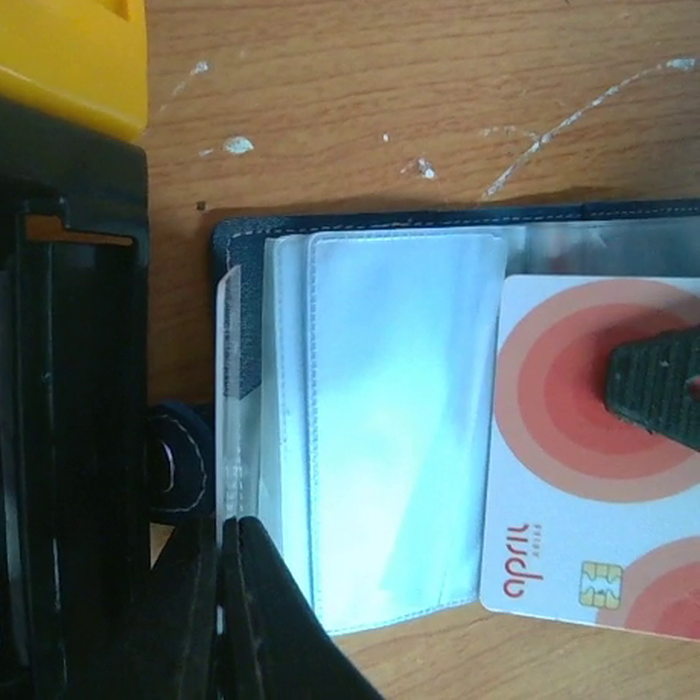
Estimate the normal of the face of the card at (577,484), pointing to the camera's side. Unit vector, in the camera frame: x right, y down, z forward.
x=0.12, y=0.18, z=-0.98
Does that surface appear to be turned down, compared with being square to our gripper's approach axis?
No
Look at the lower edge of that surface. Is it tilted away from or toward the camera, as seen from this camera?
Away from the camera
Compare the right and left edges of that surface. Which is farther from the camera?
The right edge
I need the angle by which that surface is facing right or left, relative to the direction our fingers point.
6° left
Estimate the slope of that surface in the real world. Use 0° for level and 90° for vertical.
23°
